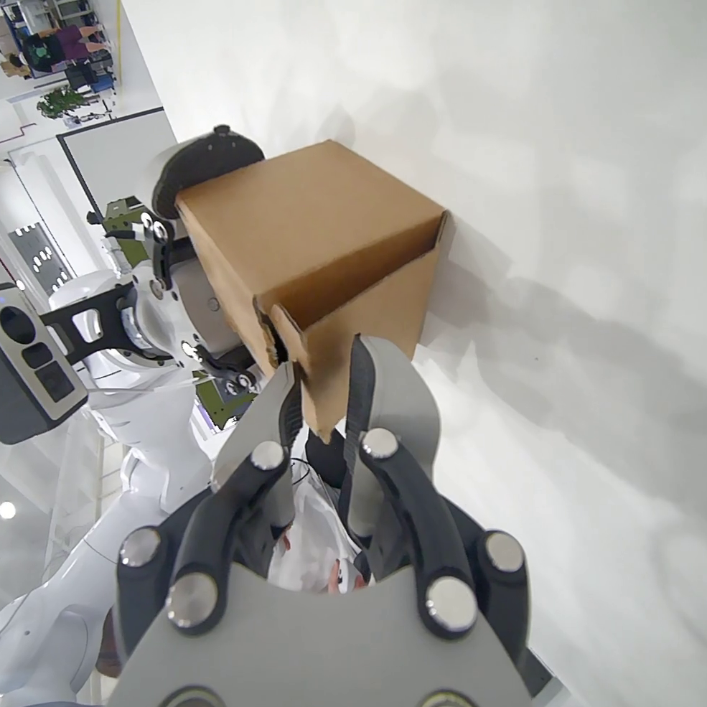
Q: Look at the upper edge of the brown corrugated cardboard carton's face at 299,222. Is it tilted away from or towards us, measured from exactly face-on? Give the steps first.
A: Normal (right, down, forward): x=0.01, y=-0.58, z=-0.82
Result: Away
